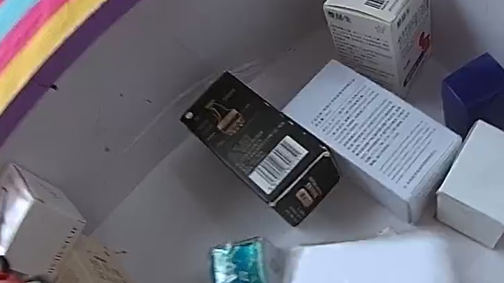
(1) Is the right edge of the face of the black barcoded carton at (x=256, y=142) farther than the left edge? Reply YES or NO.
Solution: NO
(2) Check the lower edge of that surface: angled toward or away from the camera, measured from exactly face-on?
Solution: toward the camera
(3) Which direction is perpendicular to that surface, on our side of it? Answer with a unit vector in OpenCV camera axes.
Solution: x=-0.37, y=-0.44, z=-0.82
